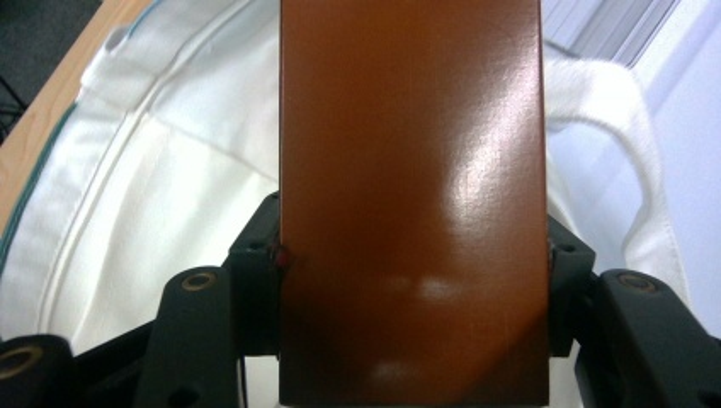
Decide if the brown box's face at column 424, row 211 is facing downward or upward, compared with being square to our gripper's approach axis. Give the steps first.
Normal (right, down, forward): [-0.06, -0.03, -1.00]
Fingers: [0.00, -0.30, 0.95]
Result: up

